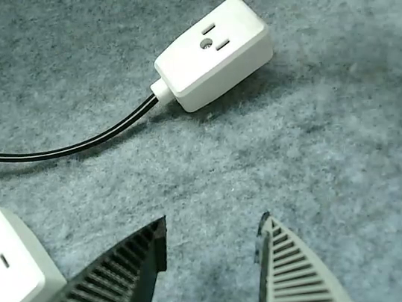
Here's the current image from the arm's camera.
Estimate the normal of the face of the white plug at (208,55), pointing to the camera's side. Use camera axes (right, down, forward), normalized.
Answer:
(-0.29, -0.36, -0.89)
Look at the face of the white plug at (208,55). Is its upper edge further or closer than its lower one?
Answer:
Further.
